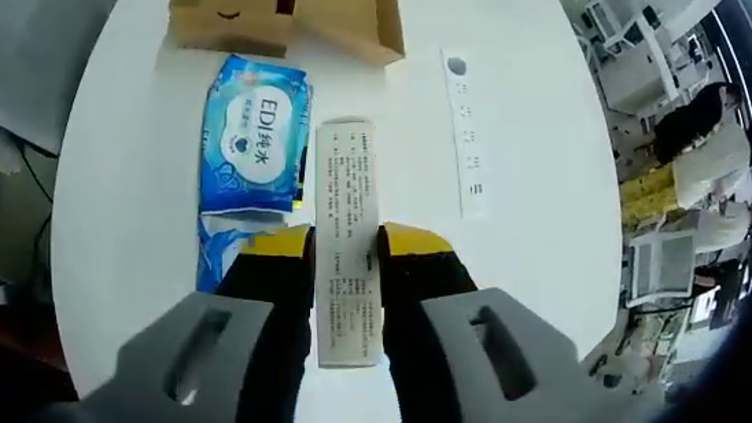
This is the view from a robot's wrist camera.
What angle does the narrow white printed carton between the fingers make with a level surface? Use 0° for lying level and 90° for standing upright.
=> 1 degree
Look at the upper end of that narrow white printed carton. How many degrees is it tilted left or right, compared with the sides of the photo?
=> 0 degrees
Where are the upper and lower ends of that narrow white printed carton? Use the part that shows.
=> x=344, y=119 and x=346, y=368
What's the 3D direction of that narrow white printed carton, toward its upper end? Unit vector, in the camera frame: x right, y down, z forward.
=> (-0.04, -1.00, 0.07)
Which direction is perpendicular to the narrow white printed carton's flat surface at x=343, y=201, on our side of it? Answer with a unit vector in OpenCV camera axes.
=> (0.12, -0.15, -0.98)
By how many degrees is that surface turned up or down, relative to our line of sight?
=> 10 degrees up
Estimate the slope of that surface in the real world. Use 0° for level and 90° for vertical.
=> 15 degrees
